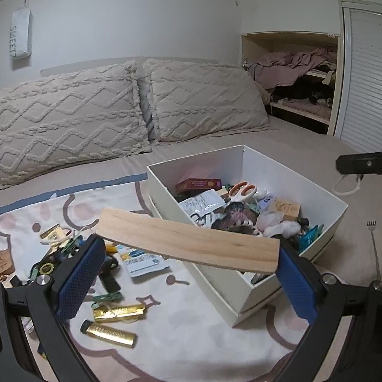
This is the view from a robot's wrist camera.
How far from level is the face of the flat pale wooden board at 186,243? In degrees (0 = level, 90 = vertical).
26°
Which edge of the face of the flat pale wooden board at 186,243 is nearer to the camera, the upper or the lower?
lower
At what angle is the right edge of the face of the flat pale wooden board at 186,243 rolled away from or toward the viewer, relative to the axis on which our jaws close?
3° toward
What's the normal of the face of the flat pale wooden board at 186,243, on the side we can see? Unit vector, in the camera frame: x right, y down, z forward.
(-0.01, -0.50, -0.87)
